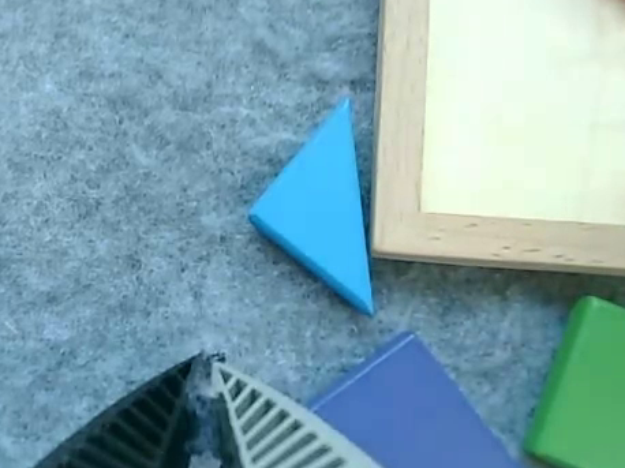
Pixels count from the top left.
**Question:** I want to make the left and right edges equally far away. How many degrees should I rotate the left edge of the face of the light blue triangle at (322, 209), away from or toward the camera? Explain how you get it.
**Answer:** Normal (right, down, forward): [0.03, -0.21, -0.98]
Result: Turn it 2 deg away from the camera.

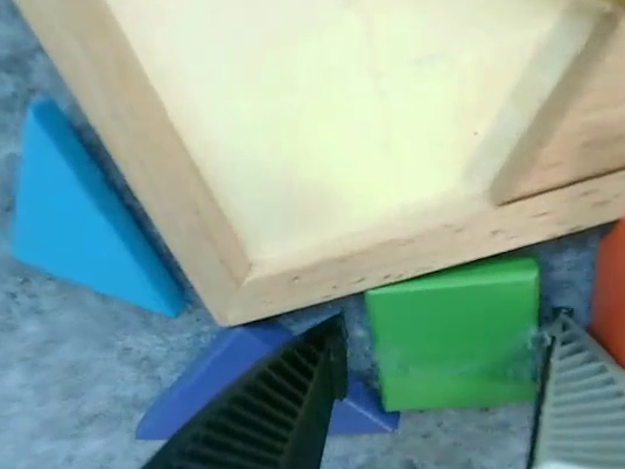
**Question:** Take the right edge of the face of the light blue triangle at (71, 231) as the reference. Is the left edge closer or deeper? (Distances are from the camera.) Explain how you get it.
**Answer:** Normal (right, down, forward): [-0.14, 0.43, -0.89]
Result: Deeper.

